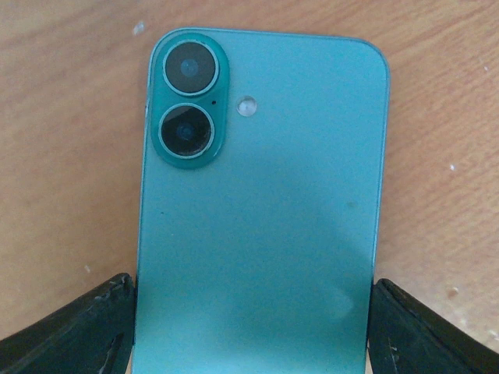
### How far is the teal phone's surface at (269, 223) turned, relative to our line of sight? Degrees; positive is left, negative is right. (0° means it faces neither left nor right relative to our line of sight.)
-3

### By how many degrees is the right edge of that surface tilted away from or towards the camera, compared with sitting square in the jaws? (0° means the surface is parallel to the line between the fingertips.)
away from the camera by 1 degree

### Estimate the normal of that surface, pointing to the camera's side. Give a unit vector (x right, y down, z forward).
[-0.01, 0.01, -1.00]

